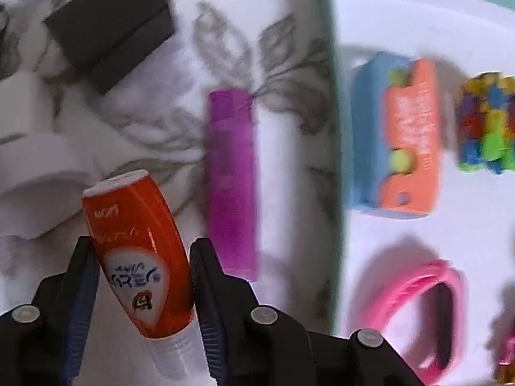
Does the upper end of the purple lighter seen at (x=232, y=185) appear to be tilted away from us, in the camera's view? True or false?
true
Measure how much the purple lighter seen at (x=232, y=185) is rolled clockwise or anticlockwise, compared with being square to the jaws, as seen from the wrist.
0 degrees
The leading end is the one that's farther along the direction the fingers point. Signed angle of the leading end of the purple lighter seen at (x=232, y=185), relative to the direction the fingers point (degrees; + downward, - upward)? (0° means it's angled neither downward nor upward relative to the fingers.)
-61
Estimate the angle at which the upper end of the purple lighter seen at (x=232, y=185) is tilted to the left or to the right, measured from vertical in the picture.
2 degrees left
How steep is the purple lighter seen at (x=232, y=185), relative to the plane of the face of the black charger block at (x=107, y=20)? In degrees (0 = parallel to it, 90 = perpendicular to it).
7 degrees
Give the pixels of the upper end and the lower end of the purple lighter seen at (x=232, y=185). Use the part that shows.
(x=226, y=89) and (x=233, y=281)
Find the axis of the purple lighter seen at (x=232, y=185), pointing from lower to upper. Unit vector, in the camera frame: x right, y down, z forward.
(-0.05, -0.99, 0.12)
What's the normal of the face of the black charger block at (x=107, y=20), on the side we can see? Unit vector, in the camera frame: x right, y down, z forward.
(0.16, -0.24, -0.96)
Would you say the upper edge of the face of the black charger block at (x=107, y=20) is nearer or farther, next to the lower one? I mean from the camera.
farther
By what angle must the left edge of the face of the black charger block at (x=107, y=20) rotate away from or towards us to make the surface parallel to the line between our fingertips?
turn it 9 degrees towards us
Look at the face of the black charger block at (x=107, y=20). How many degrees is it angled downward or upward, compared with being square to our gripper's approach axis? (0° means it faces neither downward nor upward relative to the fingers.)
35 degrees up
